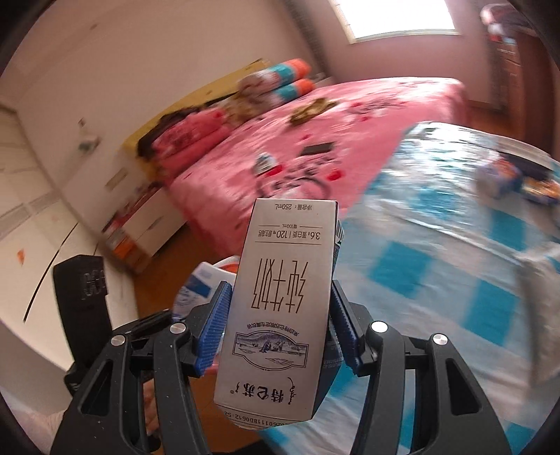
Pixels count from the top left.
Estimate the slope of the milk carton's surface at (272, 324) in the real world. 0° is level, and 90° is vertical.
21 degrees

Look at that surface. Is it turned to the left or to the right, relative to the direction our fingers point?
To the left

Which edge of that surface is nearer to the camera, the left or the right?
The right edge

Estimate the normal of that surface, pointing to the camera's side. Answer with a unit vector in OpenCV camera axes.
x=-0.19, y=-0.48, z=-0.86

